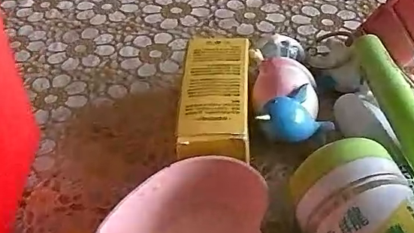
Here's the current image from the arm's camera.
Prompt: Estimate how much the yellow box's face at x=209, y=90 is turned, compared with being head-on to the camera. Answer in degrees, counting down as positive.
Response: -49

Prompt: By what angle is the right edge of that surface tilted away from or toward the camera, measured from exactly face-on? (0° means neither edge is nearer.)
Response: 6 degrees toward

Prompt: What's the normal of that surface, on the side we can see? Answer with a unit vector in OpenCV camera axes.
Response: (-0.08, -0.72, -0.69)

